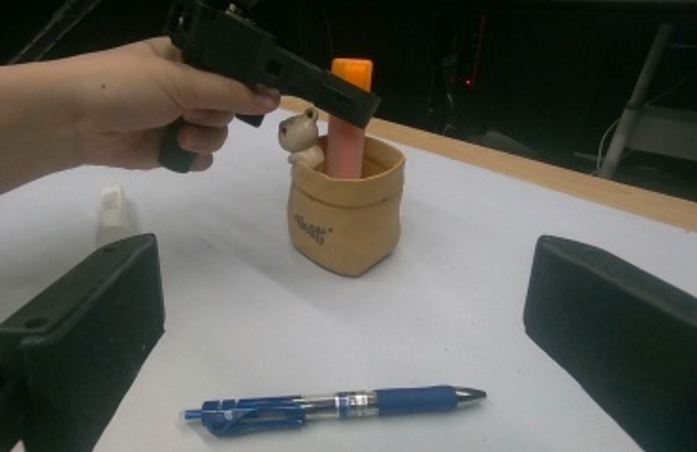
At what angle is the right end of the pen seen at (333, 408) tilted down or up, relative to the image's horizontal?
Up by 6 degrees.

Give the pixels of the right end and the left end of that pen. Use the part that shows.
(485, 392) and (185, 422)

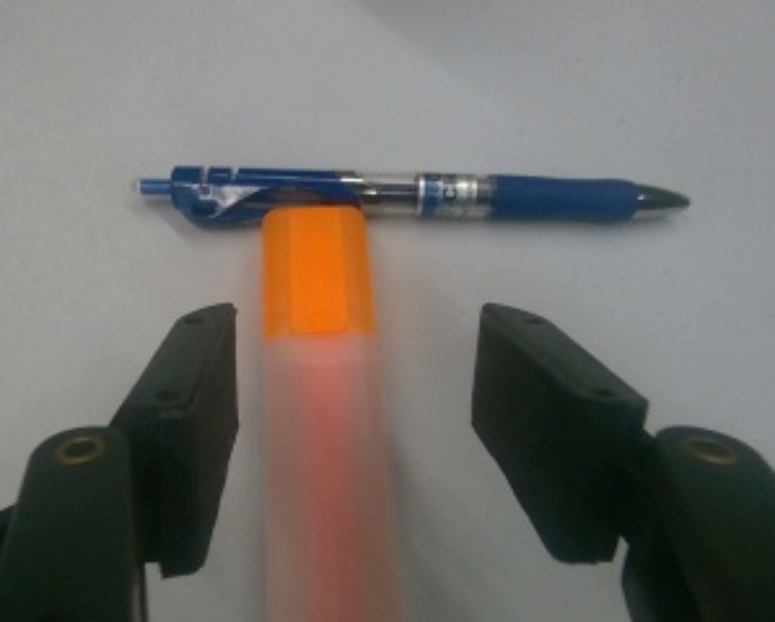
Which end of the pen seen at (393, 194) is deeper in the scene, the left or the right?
Right.

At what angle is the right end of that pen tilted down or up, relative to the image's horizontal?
Down by 2 degrees.

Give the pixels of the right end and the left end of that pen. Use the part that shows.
(688, 203) and (138, 188)

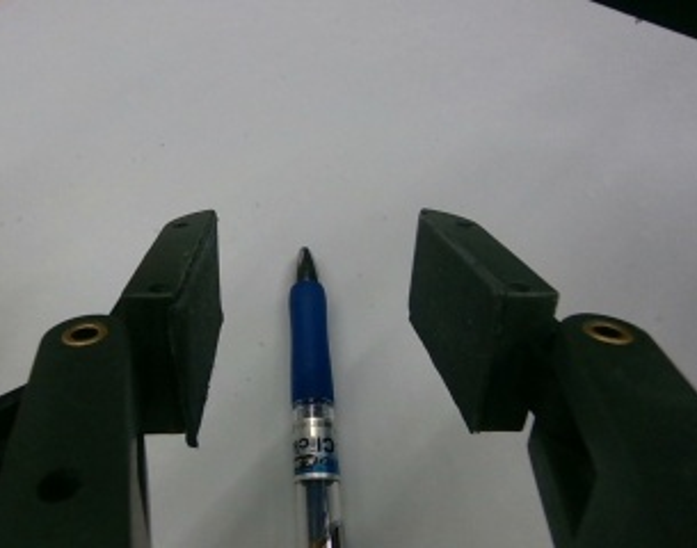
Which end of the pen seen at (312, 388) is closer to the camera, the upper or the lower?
Lower.

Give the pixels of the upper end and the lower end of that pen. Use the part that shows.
(305, 247) and (320, 547)

